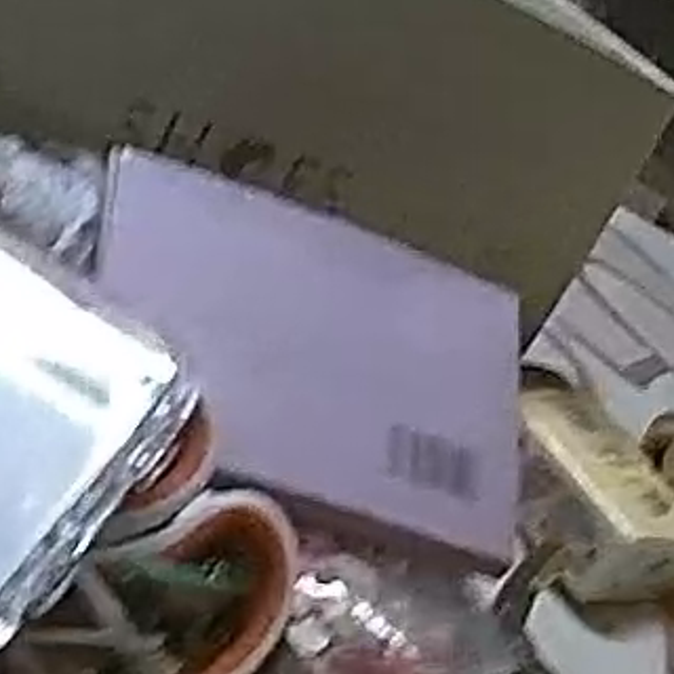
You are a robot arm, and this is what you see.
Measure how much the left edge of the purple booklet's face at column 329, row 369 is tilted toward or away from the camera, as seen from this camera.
30° toward the camera
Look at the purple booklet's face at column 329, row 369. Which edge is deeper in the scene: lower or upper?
the upper edge
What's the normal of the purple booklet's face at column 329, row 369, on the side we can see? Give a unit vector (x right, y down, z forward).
(0.45, -0.45, -0.77)
